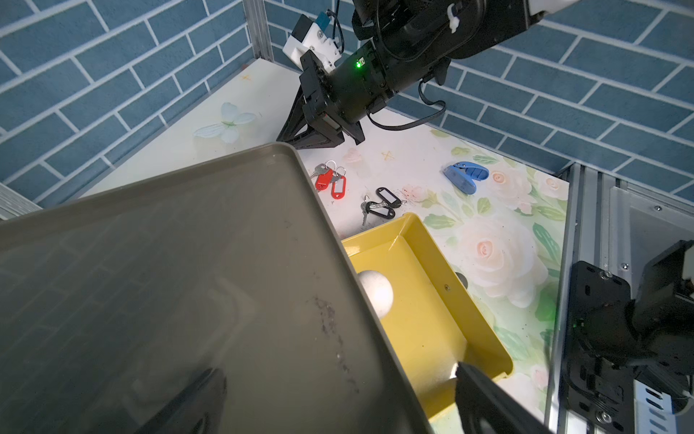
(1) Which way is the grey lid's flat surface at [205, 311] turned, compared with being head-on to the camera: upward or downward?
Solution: Up.
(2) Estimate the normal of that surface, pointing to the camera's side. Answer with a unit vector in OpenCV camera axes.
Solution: x=0.05, y=-0.52, z=-0.85
